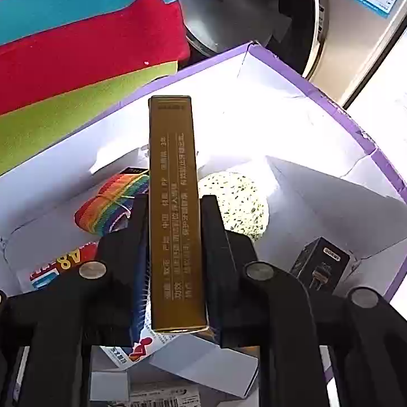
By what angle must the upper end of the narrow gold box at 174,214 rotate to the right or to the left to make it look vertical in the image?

turn it right by 2°

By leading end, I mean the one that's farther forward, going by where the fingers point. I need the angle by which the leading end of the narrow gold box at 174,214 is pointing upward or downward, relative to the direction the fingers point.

up by 36°

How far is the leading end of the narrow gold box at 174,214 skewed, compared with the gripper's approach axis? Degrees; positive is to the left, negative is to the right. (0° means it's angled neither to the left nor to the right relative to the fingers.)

2

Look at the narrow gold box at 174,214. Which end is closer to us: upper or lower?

lower

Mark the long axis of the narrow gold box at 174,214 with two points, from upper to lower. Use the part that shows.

169,95 and 179,332

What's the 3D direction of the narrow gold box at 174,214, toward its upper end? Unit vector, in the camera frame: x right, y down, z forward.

x=-0.08, y=-0.92, z=0.39

